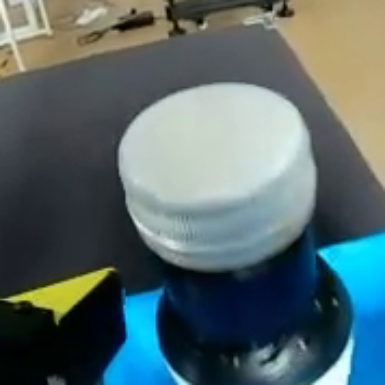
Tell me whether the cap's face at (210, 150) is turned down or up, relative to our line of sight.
up
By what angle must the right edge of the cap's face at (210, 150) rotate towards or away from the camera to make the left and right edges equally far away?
turn it away from the camera by 10 degrees
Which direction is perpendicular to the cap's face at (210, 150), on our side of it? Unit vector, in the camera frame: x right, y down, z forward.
[-0.16, -0.62, -0.77]
